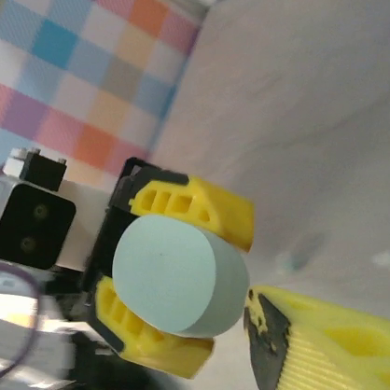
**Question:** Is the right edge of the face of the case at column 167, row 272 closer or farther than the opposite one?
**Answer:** Closer

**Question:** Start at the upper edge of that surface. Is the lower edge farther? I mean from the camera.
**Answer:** No

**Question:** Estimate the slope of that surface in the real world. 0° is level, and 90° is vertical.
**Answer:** 16°

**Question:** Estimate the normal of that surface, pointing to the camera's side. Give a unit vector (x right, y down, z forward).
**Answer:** [-0.59, -0.26, -0.77]

